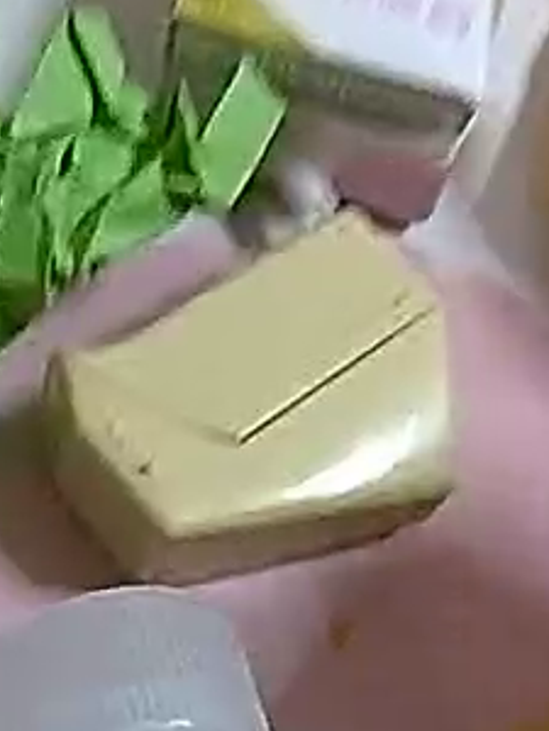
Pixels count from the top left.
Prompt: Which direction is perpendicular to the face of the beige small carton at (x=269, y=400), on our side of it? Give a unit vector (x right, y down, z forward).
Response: (0.28, -0.40, -0.87)

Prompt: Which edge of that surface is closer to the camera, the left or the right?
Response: left

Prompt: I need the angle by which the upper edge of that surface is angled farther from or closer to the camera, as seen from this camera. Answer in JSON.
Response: {"direction": "farther", "degrees": 23}

